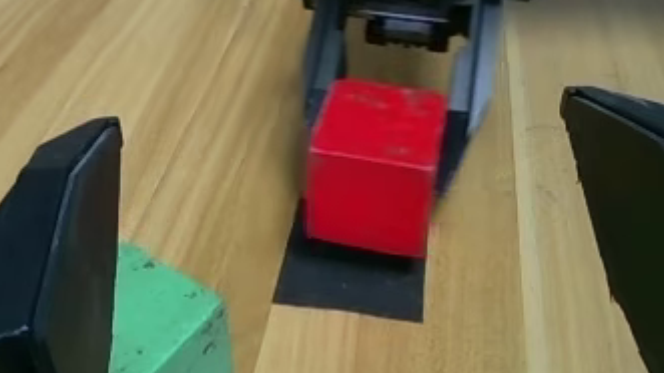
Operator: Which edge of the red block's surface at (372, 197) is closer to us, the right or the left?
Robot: the right edge
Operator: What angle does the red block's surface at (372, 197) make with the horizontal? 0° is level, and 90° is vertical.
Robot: 89°
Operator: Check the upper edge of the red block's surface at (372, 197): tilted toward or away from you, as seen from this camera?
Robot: toward me
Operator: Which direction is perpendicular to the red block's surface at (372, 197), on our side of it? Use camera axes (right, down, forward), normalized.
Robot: x=-0.20, y=0.63, z=-0.75
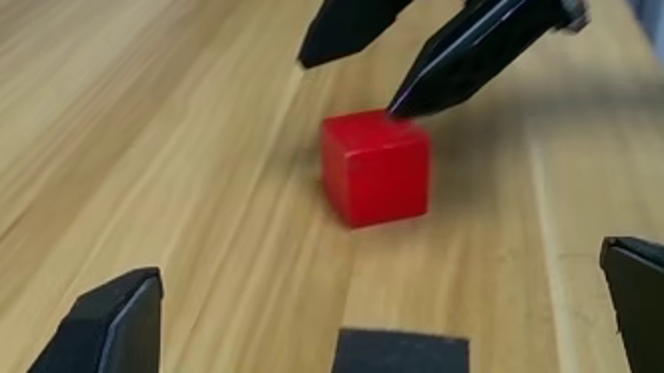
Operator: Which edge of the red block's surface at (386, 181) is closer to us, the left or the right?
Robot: the left edge
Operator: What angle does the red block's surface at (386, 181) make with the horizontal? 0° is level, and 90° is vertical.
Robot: 87°
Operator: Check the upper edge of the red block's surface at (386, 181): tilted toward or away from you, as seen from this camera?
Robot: toward me
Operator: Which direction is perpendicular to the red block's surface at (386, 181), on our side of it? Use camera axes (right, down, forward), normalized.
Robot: x=0.36, y=0.41, z=-0.83
